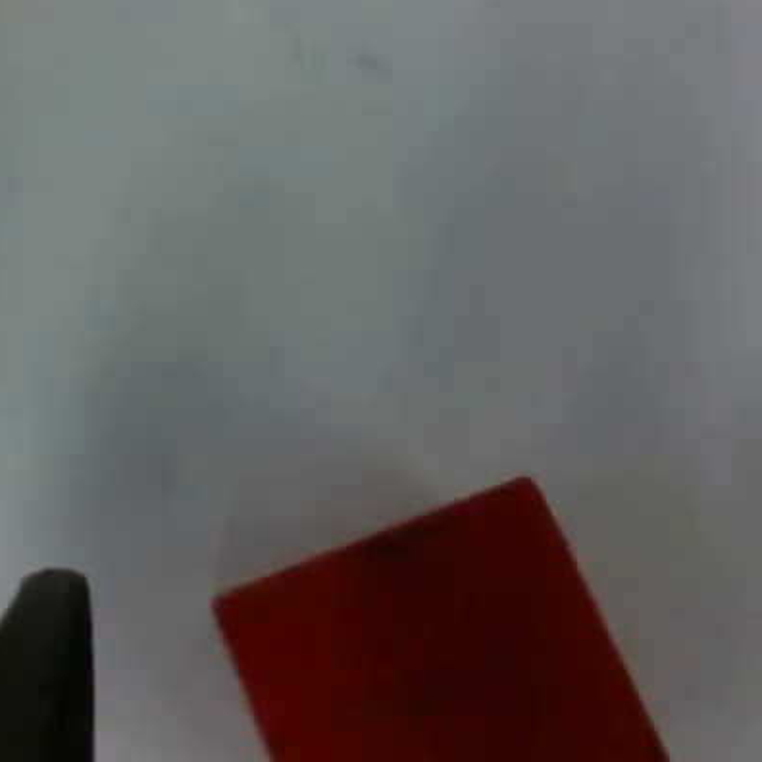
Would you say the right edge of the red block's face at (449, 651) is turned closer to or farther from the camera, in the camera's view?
farther from the camera
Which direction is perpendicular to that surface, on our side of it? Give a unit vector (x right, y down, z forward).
[0.10, -0.26, -0.96]
